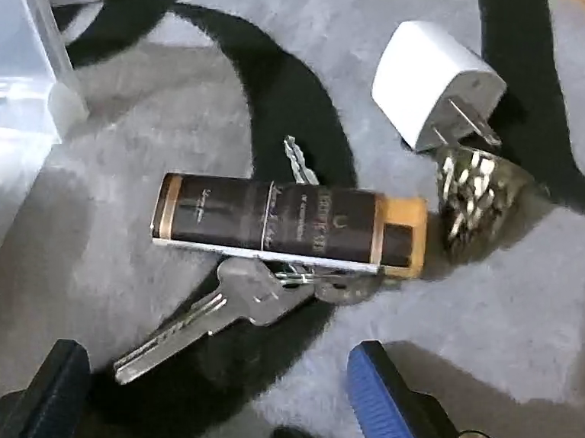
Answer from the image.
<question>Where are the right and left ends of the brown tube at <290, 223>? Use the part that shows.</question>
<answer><426, 238> and <153, 210></answer>
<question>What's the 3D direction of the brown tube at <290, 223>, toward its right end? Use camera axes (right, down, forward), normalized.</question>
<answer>(0.99, 0.10, -0.11)</answer>
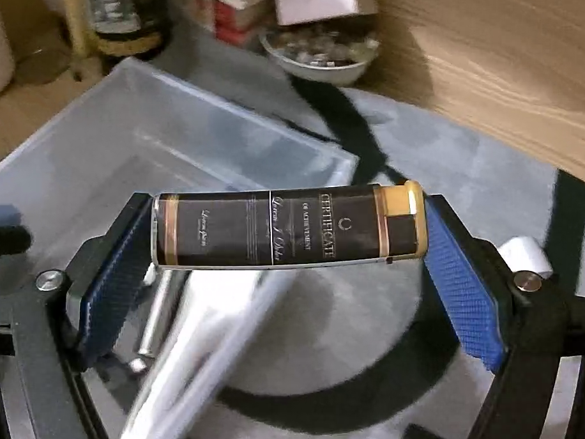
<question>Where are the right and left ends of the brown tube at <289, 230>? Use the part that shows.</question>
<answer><426, 220> and <151, 230></answer>
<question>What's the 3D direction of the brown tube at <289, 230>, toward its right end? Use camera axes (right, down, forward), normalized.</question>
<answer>(1.00, -0.04, 0.03)</answer>
